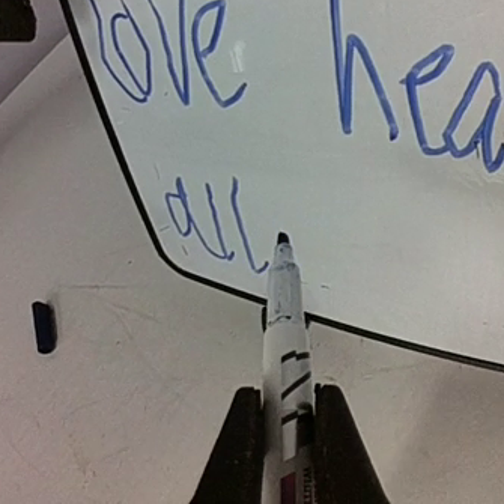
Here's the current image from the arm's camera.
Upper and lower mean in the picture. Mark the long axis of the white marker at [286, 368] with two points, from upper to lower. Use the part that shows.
[283, 233] and [289, 503]
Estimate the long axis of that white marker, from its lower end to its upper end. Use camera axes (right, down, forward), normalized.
(0.04, -0.66, 0.75)
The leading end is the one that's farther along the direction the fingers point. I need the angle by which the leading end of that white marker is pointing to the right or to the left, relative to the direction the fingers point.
Left by 1°.
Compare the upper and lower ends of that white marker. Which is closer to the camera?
Lower.
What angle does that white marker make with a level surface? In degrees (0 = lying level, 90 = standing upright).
18°.
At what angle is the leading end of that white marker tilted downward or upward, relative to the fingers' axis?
Up by 3°.
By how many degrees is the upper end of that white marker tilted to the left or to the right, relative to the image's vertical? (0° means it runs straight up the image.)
Left by 1°.
